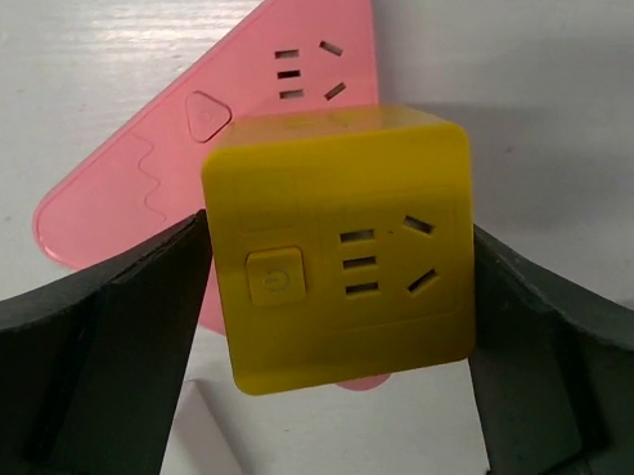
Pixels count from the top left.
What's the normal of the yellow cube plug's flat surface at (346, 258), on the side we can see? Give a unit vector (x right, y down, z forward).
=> x=0.04, y=0.33, z=-0.94
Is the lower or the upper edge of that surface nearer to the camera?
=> Upper
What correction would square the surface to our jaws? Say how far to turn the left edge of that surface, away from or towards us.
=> Turn it away from us by 6°
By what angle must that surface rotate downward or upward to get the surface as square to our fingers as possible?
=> Turn it down by 39°
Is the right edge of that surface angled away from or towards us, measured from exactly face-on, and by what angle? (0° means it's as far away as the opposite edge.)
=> Away by 6°
